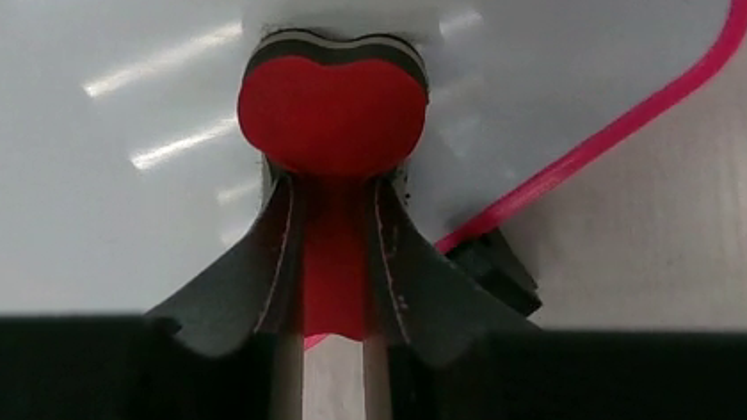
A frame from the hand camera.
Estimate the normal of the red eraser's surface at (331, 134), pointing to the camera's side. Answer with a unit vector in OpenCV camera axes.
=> x=0.00, y=0.41, z=-0.91
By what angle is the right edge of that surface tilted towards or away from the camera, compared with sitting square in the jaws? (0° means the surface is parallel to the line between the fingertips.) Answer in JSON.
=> {"direction": "towards", "degrees": 2}
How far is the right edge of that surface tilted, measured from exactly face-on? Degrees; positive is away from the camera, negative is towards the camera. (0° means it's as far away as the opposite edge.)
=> -3
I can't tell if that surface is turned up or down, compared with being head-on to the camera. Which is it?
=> down
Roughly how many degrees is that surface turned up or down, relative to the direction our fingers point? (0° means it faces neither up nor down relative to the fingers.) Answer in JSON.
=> {"direction": "up", "degrees": 34}
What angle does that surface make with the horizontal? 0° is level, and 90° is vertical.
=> 28 degrees
